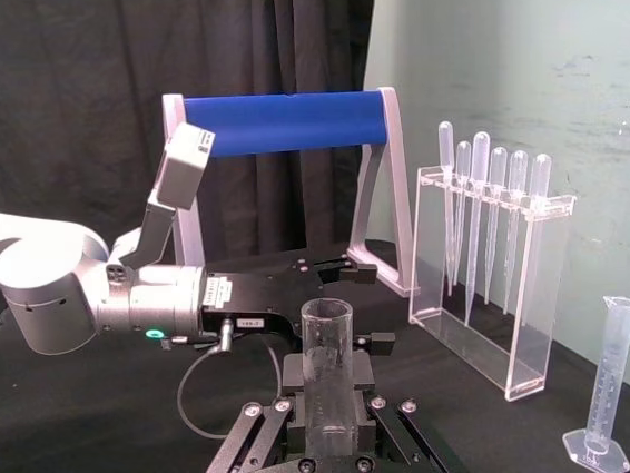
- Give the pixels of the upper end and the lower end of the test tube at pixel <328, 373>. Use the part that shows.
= <326, 298> and <330, 456>
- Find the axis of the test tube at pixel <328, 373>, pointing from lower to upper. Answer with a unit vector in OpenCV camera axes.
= (-0.03, -1.00, 0.04)
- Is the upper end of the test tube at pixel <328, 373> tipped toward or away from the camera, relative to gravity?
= Away
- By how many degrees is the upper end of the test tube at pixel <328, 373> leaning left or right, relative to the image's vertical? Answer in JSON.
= {"direction": "left", "degrees": 2}
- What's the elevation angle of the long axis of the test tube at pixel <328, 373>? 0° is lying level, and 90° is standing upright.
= 67°
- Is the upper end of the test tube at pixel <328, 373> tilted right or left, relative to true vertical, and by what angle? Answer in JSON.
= {"direction": "left", "degrees": 1}
